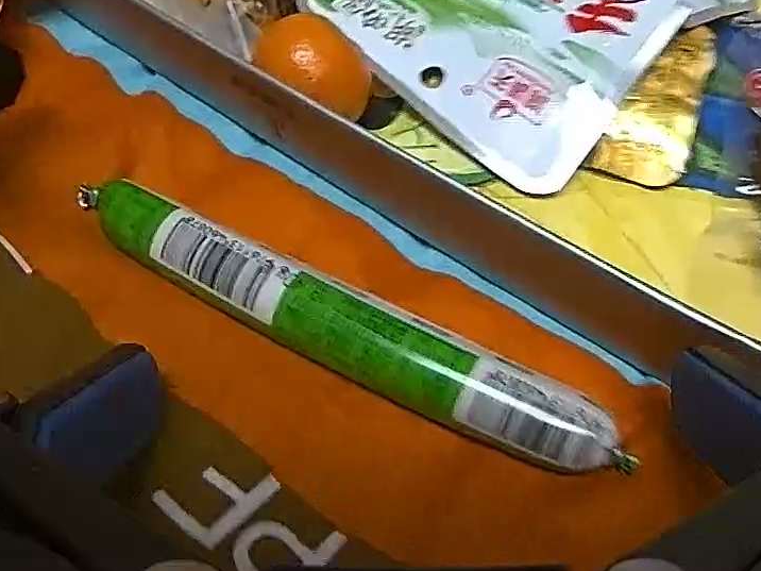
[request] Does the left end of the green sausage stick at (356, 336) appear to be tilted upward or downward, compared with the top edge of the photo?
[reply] upward
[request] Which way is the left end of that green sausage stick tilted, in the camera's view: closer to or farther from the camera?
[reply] farther from the camera
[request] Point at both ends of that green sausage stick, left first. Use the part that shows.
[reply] (86, 190) and (634, 464)
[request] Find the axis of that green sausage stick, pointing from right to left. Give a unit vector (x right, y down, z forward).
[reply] x=-0.87, y=-0.42, z=0.26
